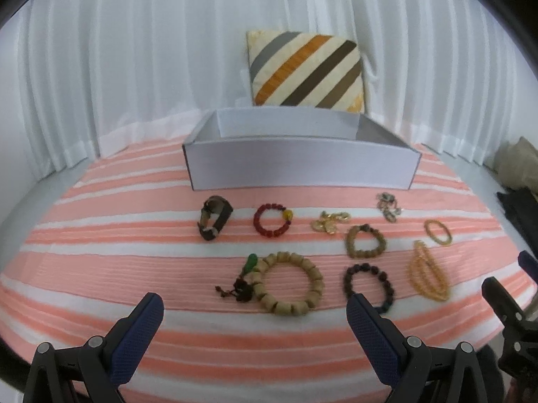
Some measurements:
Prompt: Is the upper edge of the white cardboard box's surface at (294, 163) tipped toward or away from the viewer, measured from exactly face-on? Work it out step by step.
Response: Normal (right, down, forward): [0.07, 0.58, -0.81]
Result: toward

